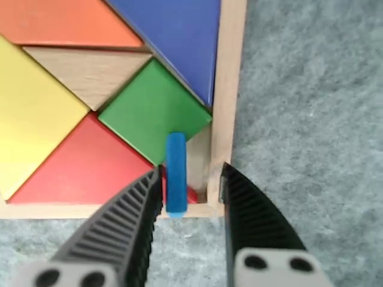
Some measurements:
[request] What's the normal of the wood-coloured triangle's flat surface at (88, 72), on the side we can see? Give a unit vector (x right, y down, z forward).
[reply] x=0.09, y=0.43, z=-0.90
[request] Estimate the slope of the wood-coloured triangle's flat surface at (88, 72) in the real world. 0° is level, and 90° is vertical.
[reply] 3°
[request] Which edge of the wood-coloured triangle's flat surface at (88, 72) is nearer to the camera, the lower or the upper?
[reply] upper
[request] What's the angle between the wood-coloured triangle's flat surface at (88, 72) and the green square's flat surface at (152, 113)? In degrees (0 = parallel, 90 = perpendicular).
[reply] 2°
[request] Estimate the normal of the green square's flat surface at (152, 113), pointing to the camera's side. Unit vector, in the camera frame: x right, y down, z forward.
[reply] x=0.07, y=0.42, z=-0.91
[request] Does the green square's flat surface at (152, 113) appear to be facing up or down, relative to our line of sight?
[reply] down
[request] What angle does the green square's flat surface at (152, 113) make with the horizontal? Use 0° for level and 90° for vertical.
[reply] 3°
